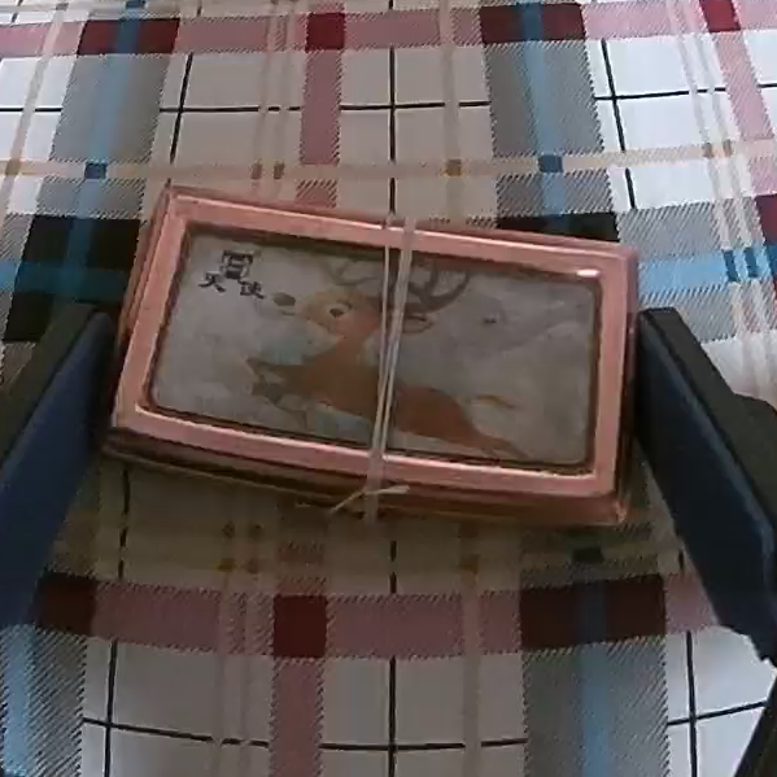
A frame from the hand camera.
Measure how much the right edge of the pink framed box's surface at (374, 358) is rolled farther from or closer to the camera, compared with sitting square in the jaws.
Closer by 2 degrees.
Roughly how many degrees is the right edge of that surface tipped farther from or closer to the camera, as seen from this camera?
Closer by 1 degree.
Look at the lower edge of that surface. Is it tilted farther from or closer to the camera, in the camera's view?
Closer.
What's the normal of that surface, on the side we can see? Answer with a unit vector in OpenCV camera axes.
x=-0.01, y=-0.24, z=-0.97
